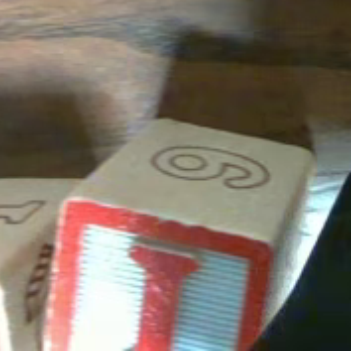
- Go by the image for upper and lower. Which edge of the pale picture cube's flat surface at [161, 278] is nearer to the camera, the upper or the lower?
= Upper
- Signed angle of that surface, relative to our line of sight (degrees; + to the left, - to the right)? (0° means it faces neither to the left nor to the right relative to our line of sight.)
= 21
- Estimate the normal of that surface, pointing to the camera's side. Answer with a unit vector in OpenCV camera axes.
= (-0.31, 0.36, -0.88)
